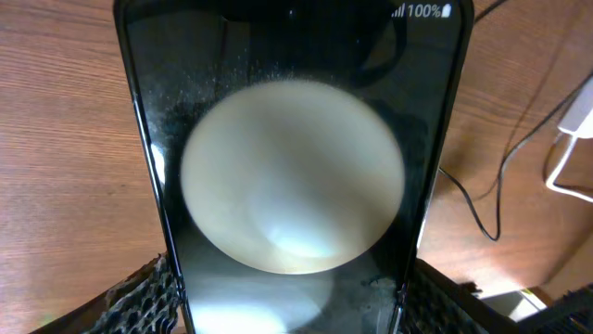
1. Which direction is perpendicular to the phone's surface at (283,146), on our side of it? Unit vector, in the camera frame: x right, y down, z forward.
(0.03, 0.38, -0.92)
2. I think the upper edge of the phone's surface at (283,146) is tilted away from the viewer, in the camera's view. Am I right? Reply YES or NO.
NO
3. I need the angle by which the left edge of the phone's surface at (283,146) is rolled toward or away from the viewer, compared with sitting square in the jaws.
2 degrees toward the viewer
